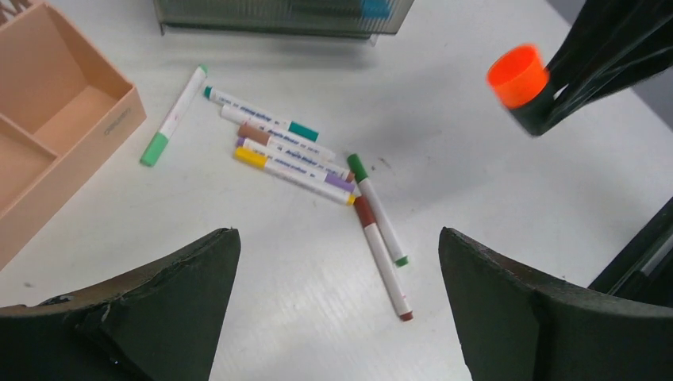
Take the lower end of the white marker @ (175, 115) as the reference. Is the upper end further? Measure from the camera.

yes

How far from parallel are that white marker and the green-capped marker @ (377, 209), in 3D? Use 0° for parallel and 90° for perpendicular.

37 degrees

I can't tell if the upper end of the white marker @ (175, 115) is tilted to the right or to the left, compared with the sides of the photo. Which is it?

right

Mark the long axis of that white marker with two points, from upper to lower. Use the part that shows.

(205, 66) and (144, 165)

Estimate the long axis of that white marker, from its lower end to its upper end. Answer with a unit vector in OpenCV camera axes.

[0.23, -0.84, 0.48]

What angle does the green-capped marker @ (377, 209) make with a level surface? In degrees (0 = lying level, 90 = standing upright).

1 degree

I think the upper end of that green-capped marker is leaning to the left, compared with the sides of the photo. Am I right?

yes

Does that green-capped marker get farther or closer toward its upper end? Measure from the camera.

farther

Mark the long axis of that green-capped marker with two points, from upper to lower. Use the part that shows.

(351, 154) and (403, 265)

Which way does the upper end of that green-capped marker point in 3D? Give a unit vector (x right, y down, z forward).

[-0.38, -0.87, 0.31]

